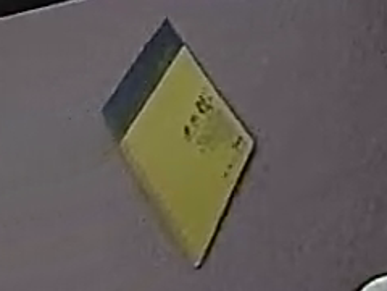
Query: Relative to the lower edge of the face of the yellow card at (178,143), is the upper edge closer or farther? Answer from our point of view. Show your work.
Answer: Normal (right, down, forward): (-0.76, -0.32, -0.57)
Result: farther
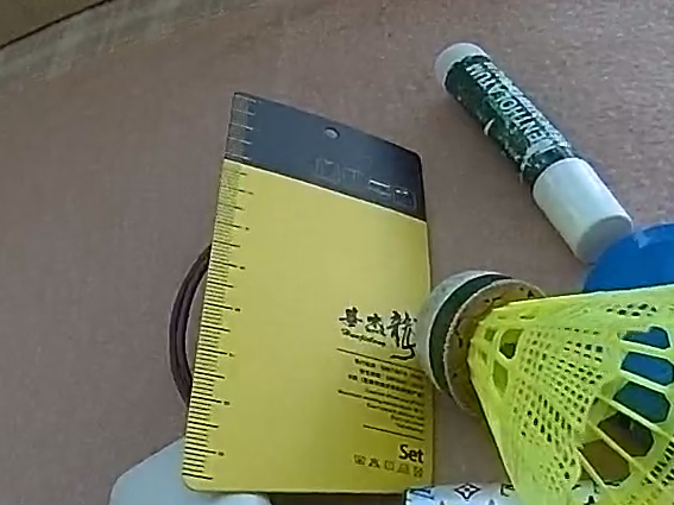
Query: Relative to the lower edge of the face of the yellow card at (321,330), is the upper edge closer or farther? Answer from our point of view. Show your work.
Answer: Normal (right, down, forward): (0.33, -0.51, -0.79)
Result: farther
